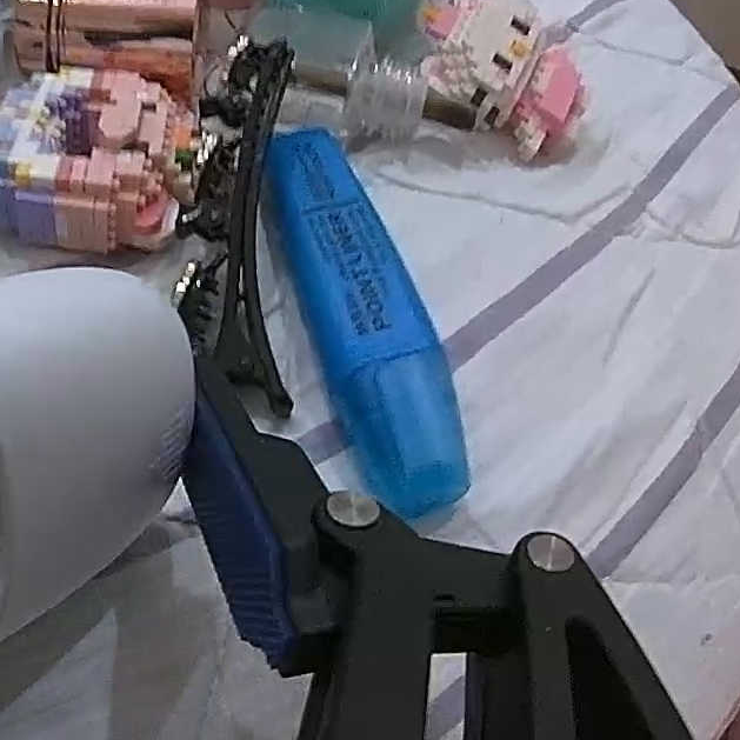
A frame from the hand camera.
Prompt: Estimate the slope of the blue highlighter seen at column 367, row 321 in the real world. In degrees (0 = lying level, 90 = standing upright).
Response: 2°

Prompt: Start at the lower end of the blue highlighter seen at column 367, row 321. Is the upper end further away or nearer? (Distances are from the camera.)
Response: Further away

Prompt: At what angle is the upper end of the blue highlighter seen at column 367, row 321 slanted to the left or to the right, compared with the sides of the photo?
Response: 20° left

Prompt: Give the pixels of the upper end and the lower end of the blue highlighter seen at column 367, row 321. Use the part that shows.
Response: column 289, row 128 and column 428, row 518

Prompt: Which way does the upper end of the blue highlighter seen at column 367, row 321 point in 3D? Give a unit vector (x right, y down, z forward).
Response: [-0.30, -0.83, 0.48]

